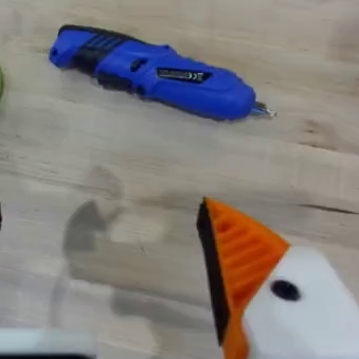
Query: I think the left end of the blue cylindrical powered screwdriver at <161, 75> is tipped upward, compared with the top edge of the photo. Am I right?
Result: Yes.
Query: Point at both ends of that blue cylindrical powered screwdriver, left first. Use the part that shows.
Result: <53, 37> and <274, 115>
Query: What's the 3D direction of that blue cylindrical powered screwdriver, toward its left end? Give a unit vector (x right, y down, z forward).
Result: x=-0.92, y=-0.38, z=-0.05
